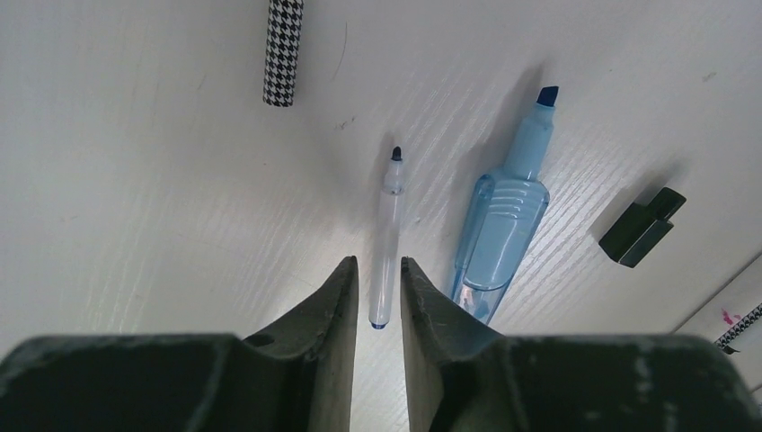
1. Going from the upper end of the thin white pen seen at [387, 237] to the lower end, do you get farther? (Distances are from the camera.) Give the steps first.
Ends: lower [377, 329]; upper [398, 146]
Axis, upper to lower (right, down, forward): x=-0.08, y=0.80, z=0.60
Result: Yes
